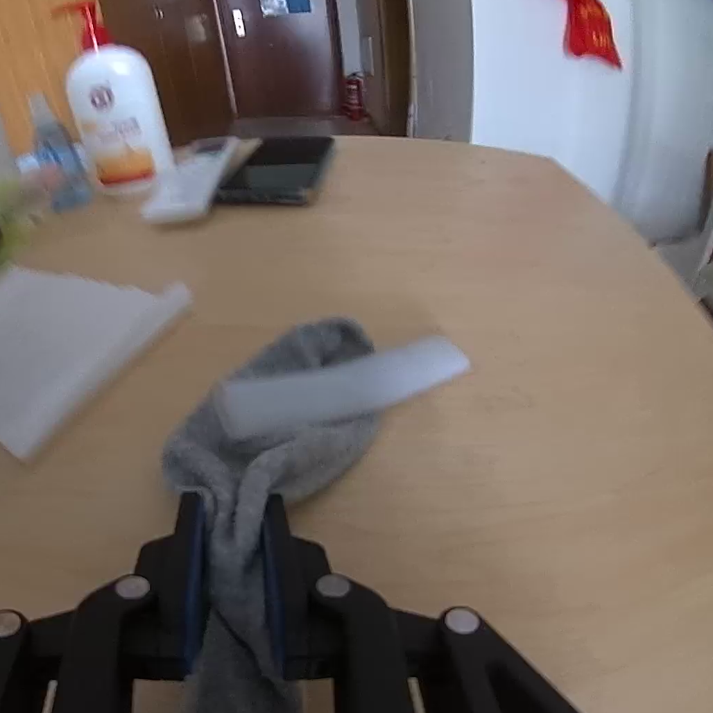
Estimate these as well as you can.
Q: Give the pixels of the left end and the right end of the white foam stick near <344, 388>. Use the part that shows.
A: <219, 423> and <466, 353>
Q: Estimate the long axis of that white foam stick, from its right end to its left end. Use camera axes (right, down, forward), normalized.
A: [-0.83, 0.21, -0.51]
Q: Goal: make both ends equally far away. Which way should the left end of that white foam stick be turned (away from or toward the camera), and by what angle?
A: Turn it 31 deg away from the camera
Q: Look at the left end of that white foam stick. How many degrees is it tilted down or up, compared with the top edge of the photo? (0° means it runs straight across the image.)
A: 16 deg down
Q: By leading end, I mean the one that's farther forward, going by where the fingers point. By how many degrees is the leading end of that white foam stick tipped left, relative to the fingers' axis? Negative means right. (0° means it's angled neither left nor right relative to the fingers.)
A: -74
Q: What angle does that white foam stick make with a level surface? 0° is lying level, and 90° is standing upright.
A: 9 deg
